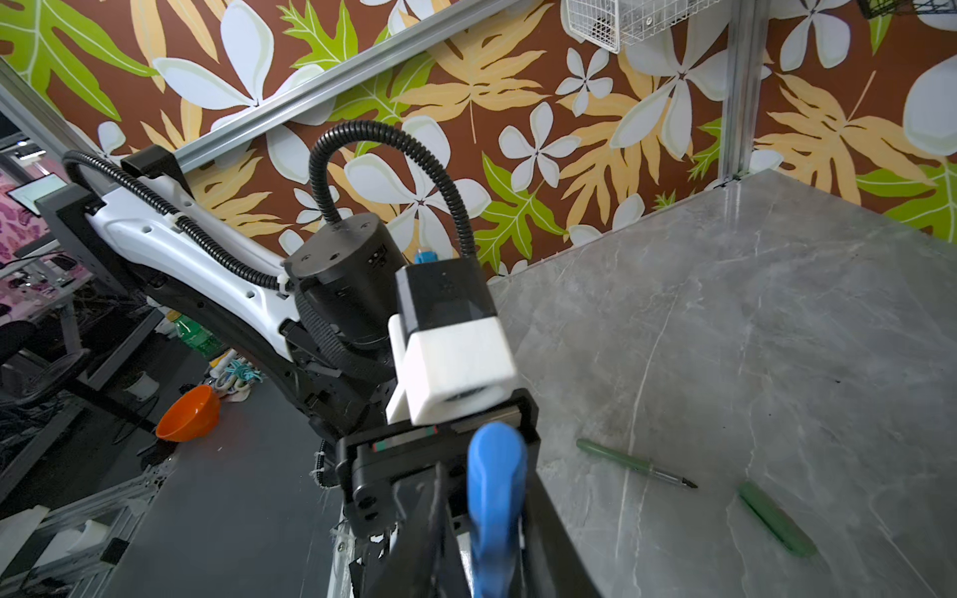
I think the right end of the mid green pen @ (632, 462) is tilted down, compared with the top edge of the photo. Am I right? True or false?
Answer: True.
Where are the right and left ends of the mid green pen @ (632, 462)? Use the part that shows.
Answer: (697, 487) and (576, 441)
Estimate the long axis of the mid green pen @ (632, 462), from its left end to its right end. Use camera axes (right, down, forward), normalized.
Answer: [0.81, 0.12, -0.57]
